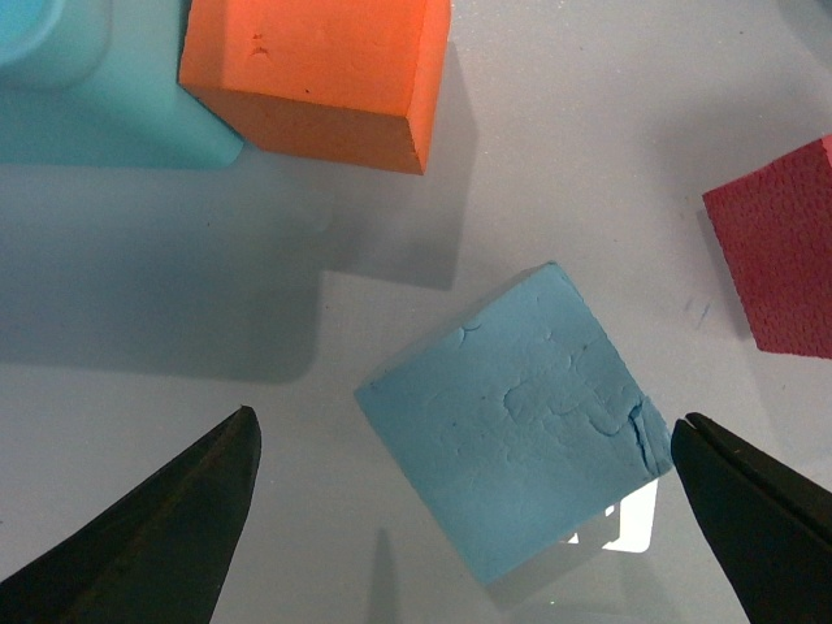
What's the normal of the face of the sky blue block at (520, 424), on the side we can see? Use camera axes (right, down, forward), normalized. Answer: (-0.07, -0.03, -1.00)
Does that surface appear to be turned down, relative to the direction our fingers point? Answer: No
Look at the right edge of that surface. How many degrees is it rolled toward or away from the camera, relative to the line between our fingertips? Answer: 5° toward
